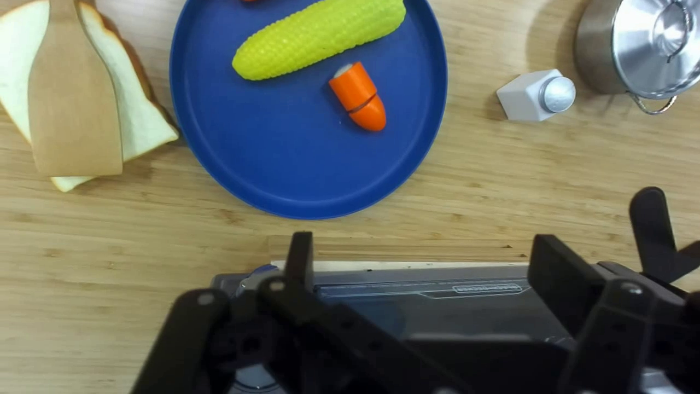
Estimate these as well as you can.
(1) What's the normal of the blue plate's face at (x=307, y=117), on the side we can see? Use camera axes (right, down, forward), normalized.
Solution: x=0.20, y=0.25, z=-0.95
